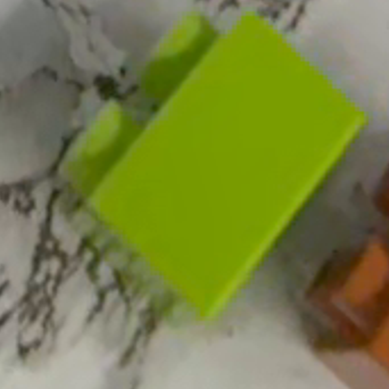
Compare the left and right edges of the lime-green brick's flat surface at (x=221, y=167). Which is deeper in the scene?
the right edge

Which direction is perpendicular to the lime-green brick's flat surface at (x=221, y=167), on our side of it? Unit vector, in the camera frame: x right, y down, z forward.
x=0.18, y=-0.06, z=-0.98

